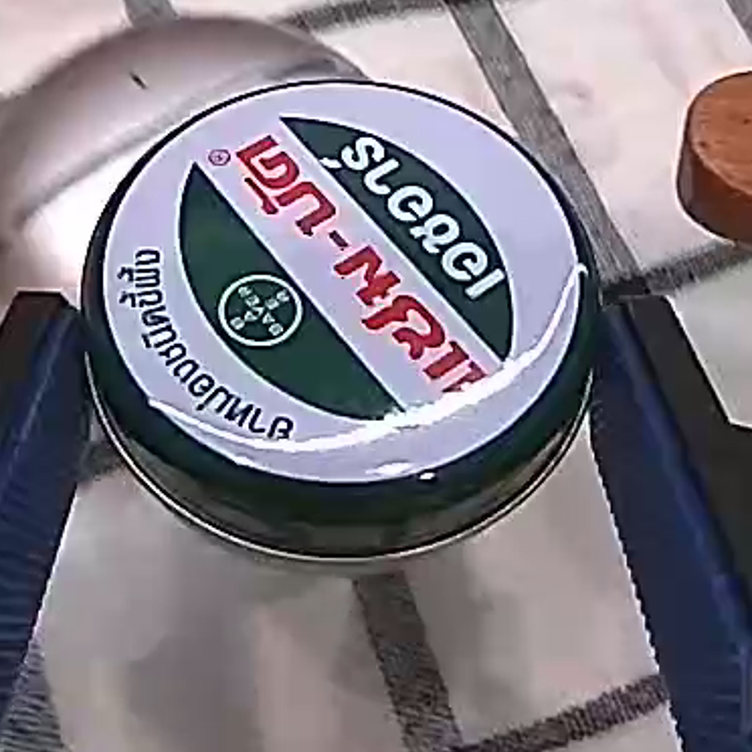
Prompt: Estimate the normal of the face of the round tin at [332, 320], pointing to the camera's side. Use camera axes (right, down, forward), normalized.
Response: x=0.05, y=-0.41, z=-0.91

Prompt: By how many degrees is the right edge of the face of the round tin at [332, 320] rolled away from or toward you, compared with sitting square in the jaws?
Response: 1 degree away

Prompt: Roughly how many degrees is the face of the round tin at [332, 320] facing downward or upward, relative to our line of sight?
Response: 27 degrees up

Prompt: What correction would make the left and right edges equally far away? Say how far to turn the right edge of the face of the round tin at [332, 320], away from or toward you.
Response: Turn it 1 degree toward me

